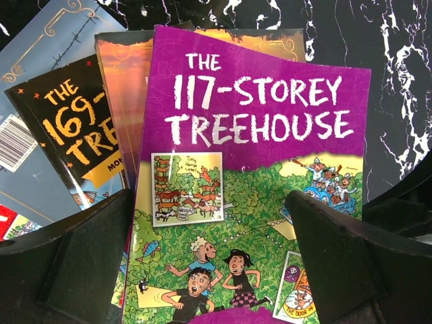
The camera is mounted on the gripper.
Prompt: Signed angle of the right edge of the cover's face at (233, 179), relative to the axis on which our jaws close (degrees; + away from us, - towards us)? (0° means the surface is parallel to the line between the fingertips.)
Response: 11

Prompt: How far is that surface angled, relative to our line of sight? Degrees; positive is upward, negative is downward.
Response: -4

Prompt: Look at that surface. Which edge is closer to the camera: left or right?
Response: left

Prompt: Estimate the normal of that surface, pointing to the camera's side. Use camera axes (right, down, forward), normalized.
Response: (0.19, -0.01, -0.98)

